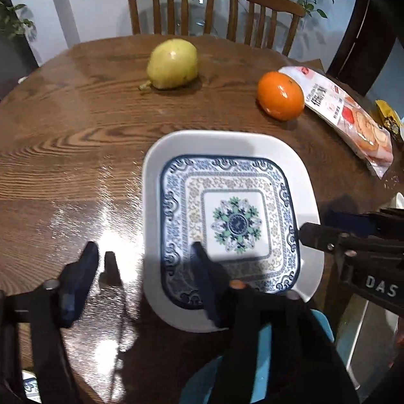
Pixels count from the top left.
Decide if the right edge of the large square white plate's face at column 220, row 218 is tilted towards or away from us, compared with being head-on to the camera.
Away.

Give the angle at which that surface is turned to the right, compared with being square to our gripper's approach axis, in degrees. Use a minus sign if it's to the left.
-3

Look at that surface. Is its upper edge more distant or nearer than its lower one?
More distant.

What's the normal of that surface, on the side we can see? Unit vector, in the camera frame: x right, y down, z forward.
(0.22, -0.34, -0.92)

